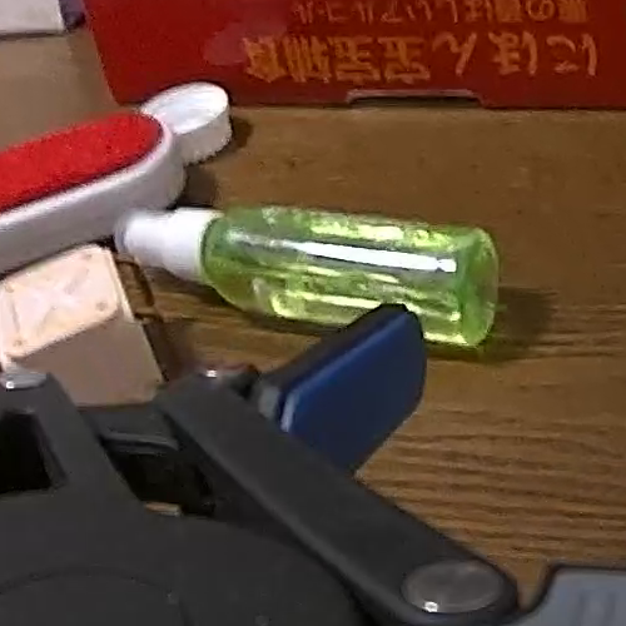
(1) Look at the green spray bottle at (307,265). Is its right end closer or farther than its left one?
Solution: Closer.
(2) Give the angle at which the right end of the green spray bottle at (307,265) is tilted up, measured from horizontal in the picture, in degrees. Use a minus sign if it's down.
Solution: -7
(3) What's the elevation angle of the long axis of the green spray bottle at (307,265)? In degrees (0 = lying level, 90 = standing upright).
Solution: 2°.
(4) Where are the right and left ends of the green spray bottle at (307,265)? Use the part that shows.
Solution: (500,284) and (118,239)
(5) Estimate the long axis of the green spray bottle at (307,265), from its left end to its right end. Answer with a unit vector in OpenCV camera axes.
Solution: x=0.86, y=0.10, z=-0.51
